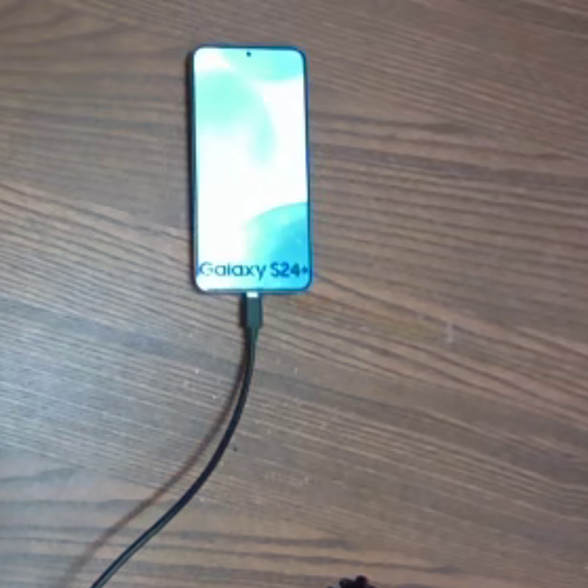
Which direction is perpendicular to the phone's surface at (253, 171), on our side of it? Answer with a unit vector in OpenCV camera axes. x=0.47, y=-0.14, z=-0.87
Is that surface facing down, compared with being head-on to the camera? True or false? False
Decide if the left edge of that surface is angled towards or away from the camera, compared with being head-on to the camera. Towards
